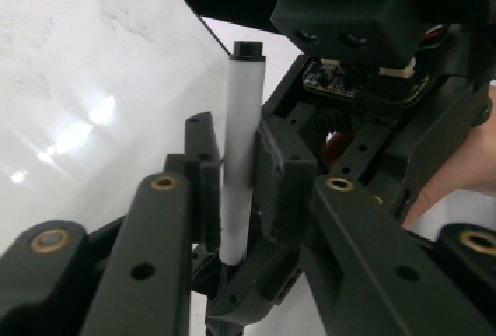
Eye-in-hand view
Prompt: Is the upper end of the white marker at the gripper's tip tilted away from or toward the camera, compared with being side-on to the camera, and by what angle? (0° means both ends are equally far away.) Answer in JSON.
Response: {"direction": "toward", "degrees": 15}

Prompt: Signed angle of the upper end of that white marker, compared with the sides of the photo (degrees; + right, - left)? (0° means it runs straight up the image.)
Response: 4

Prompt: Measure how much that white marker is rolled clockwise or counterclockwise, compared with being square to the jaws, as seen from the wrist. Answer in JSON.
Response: {"direction": "clockwise", "degrees": 3}

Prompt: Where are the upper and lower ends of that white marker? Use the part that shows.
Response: x=249, y=41 and x=232, y=265

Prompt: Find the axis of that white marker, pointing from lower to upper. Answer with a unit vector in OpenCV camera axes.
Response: [0.08, -0.96, -0.27]

